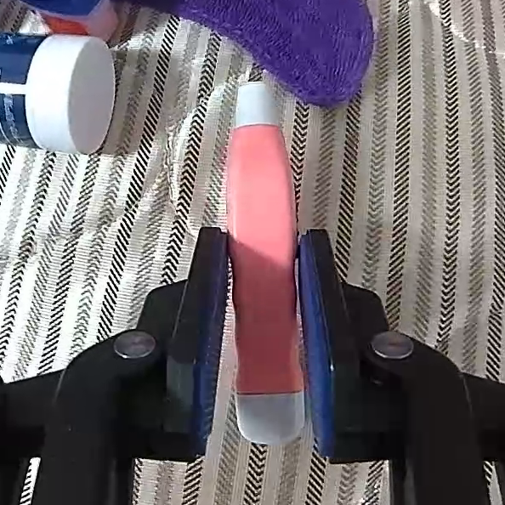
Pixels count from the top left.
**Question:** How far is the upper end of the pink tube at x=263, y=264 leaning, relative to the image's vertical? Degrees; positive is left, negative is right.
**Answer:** 4

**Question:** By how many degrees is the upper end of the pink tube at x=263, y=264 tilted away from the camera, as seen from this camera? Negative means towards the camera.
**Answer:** 12

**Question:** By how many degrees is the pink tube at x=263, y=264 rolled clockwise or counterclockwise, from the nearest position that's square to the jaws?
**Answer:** 6 degrees counterclockwise

